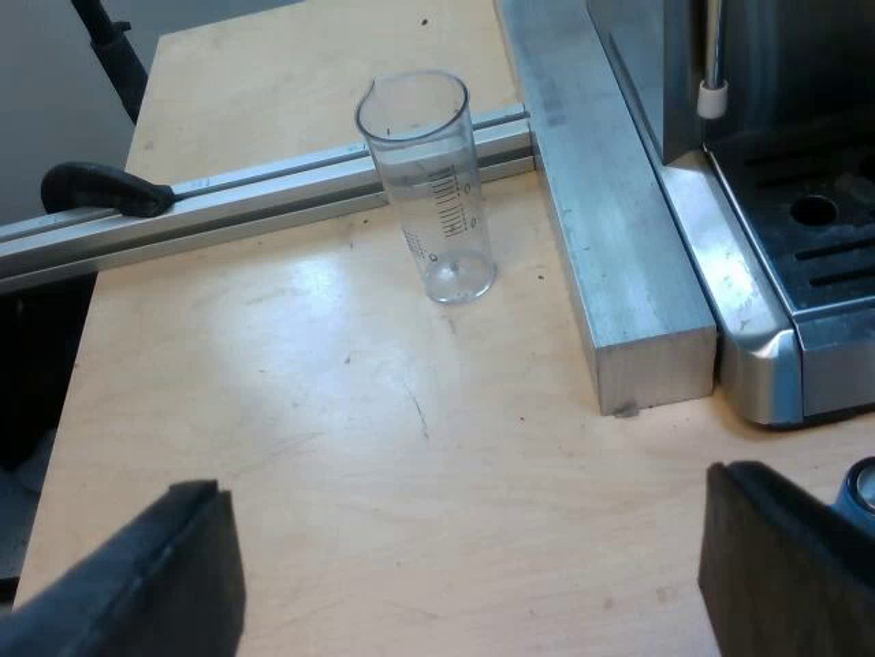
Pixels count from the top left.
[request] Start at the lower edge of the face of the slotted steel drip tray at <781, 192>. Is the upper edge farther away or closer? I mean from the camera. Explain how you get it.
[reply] Normal (right, down, forward): [-0.19, -0.64, -0.74]
Result: farther away
